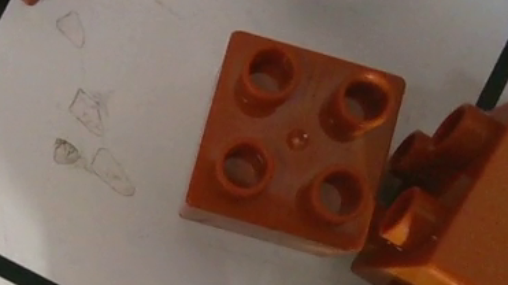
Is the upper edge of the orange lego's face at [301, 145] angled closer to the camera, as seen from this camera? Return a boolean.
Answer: False
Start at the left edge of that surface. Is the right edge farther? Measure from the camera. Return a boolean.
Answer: True
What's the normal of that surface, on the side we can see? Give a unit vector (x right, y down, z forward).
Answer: [0.17, -0.21, -0.96]
